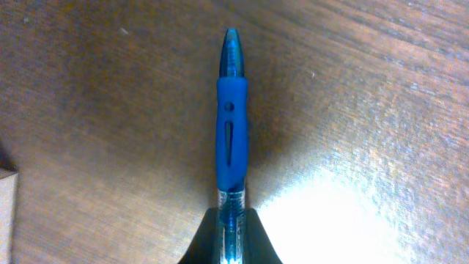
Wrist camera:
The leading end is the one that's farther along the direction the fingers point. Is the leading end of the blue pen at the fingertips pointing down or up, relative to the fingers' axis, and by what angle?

70° up.

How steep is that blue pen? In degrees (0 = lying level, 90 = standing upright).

6°.

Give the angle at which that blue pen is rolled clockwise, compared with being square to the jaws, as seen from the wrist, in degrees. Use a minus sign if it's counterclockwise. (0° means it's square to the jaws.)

0

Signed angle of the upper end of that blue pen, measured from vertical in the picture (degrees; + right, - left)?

0

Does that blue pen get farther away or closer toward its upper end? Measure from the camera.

Closer.

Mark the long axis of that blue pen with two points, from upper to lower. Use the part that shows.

column 232, row 28 and column 230, row 263

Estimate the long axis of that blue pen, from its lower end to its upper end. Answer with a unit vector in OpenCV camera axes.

[0.01, -1.00, -0.08]

